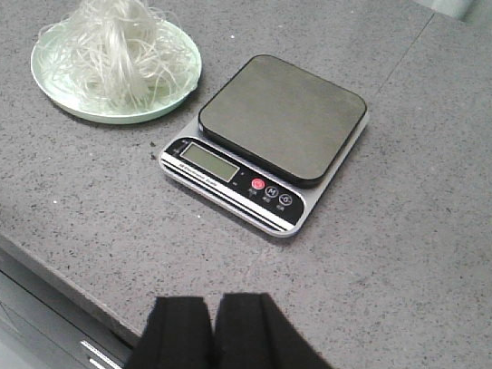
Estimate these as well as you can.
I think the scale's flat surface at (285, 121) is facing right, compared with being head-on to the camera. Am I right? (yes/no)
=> yes
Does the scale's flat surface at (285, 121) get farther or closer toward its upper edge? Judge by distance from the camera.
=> farther
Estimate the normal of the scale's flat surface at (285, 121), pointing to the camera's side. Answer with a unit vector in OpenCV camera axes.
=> (0.17, -0.61, -0.78)
